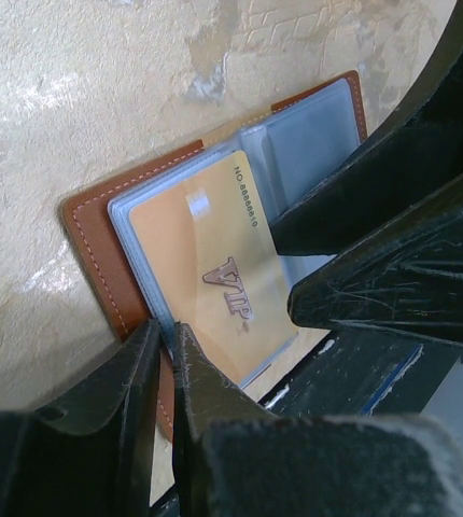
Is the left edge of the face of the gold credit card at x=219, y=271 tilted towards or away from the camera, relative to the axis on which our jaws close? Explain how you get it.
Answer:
Normal (right, down, forward): x=0.66, y=0.11, z=-0.74
Line between the fingertips: x=0.99, y=0.01, z=0.12
Result: Towards the camera
